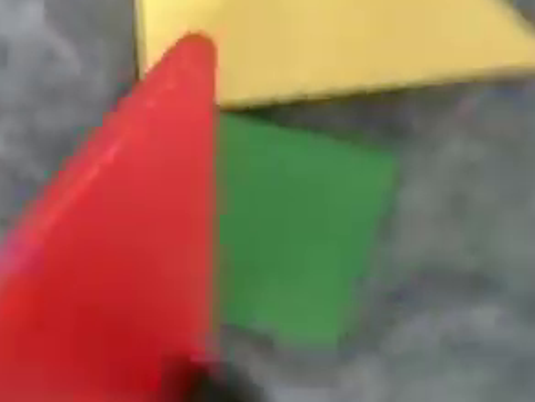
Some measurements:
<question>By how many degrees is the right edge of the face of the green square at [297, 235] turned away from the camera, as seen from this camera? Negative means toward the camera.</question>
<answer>22</answer>
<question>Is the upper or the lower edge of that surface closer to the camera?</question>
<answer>upper</answer>
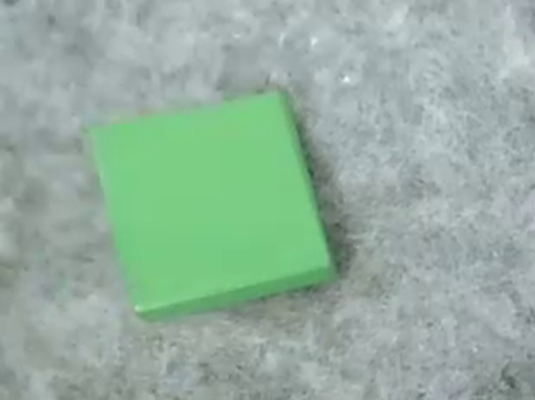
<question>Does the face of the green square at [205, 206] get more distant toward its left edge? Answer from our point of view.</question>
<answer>yes</answer>
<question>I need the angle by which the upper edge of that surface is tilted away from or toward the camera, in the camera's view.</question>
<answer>away by 21 degrees</answer>
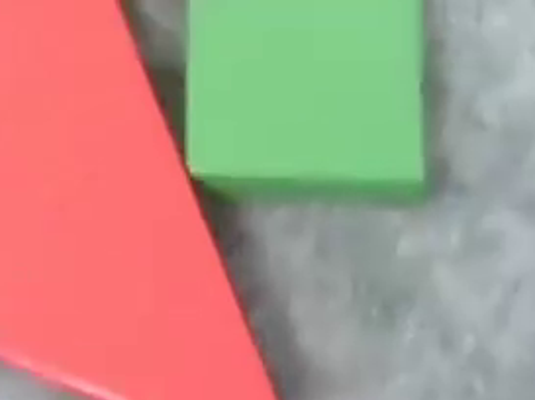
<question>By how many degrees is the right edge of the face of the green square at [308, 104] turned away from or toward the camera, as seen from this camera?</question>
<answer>toward by 2 degrees</answer>
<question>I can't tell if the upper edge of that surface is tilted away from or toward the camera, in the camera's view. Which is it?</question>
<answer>away</answer>
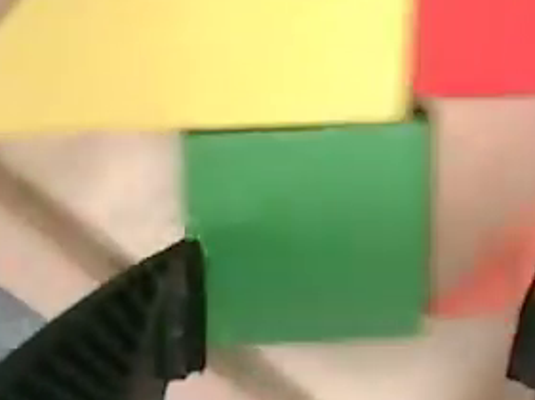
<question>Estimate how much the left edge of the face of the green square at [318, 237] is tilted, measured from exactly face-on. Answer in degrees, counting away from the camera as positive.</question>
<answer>-7</answer>
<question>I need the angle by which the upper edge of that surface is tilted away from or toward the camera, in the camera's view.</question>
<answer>toward by 28 degrees</answer>
